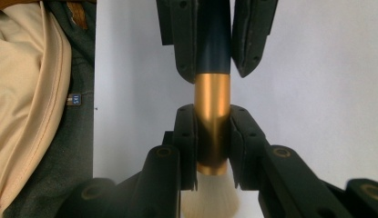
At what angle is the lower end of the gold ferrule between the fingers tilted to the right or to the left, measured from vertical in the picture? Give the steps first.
Ends: lower (212,174); upper (213,73)
Result: 1 deg left.
